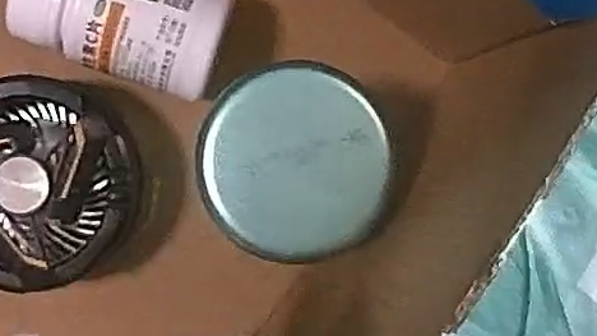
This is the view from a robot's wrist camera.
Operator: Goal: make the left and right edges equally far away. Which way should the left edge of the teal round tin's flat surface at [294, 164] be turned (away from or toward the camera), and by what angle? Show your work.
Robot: Normal (right, down, forward): [0.10, 0.02, -0.99]
Result: turn it 6° away from the camera
